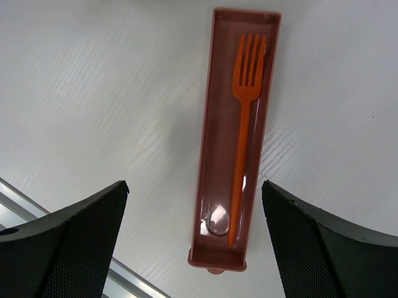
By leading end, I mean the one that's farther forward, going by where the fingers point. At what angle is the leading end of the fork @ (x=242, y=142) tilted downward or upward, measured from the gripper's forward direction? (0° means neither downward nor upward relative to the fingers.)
Upward by 52°.
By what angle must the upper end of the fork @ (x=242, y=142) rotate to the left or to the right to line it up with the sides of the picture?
Turn it to the left by 6°.
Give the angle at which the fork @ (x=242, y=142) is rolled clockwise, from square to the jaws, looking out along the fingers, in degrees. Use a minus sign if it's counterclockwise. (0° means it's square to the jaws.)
4
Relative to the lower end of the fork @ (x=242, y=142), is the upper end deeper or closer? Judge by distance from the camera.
Closer.
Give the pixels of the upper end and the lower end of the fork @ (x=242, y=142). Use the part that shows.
(x=252, y=34) and (x=231, y=246)
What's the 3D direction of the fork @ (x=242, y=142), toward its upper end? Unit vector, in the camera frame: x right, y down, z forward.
(0.06, -0.98, -0.20)
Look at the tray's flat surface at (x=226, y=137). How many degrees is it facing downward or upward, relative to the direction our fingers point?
Upward by 37°.
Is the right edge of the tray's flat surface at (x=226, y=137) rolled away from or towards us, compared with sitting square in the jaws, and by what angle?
Towards us by 5°.
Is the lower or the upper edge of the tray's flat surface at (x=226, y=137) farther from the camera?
The lower edge.
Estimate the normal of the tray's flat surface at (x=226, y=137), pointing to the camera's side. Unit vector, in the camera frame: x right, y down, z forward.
(-0.07, 0.21, -0.98)
